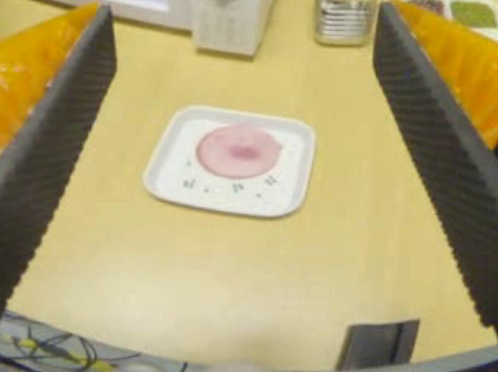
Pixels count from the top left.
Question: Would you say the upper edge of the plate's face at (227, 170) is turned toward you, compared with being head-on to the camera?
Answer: no

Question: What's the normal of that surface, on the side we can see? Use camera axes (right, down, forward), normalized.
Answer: x=0.06, y=-0.42, z=-0.91

